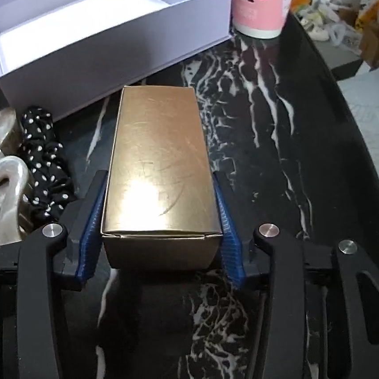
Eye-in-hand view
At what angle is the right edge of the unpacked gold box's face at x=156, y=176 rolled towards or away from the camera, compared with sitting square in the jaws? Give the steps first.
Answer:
Normal (right, down, forward): (0.09, -0.55, -0.83)
Line between the fingertips: (0.99, -0.01, 0.11)
Result: Away from the camera by 1°.
